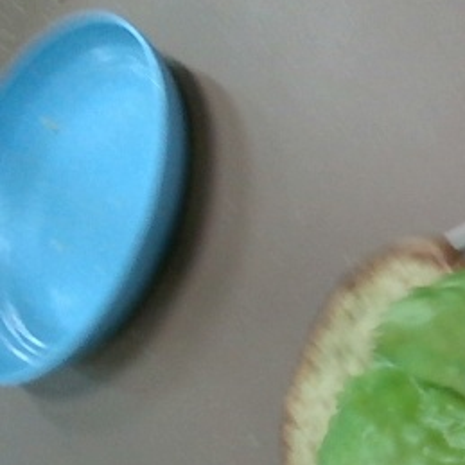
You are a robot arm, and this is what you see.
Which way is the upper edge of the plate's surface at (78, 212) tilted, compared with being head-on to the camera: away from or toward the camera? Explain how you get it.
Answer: Normal (right, down, forward): [-0.78, -0.23, -0.58]
Result: away
